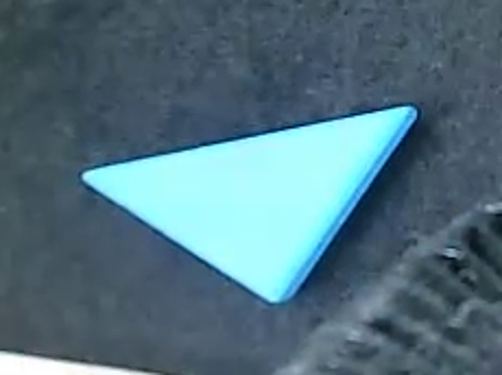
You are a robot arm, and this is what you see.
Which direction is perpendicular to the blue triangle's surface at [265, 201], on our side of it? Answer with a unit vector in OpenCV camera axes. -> [-0.31, -0.06, -0.95]
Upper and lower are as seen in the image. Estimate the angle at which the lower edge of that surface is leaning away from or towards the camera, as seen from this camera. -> towards by 3°
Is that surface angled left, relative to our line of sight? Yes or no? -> yes
